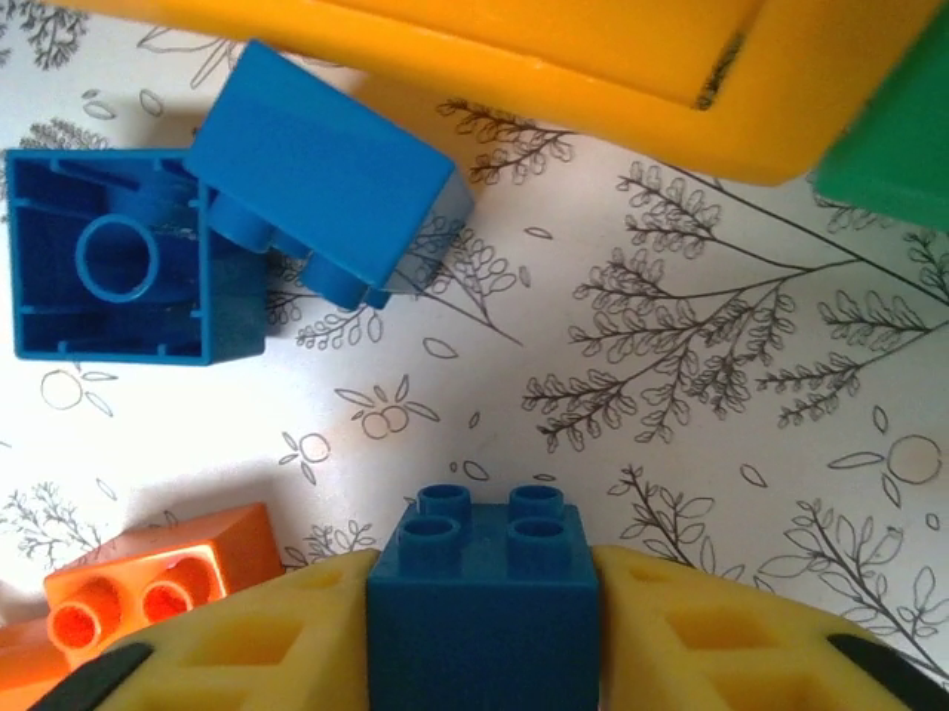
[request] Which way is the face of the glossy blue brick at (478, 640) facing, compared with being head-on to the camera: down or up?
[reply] down
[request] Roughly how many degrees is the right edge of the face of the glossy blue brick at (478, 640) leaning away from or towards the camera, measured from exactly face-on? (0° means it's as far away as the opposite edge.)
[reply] towards the camera by 1 degree
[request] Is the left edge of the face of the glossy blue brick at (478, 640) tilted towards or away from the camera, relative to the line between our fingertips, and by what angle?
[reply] away from the camera by 1 degree
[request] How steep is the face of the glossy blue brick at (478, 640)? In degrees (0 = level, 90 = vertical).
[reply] 3 degrees
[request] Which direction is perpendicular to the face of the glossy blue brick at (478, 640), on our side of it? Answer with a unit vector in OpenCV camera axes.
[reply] x=-0.03, y=0.10, z=-0.99
